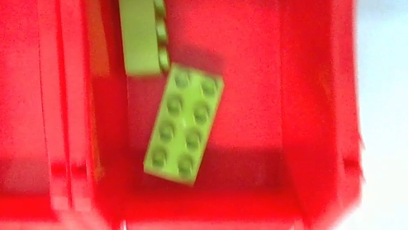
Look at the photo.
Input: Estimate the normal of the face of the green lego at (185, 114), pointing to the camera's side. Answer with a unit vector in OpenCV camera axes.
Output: (-0.01, 0.01, -1.00)
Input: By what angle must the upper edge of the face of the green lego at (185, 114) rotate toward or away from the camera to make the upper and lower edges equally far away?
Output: Turn it away from the camera by 1°.
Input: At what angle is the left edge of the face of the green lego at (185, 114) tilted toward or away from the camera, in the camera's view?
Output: Away by 4°.
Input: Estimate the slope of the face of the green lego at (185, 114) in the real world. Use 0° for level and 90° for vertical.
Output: 3°.
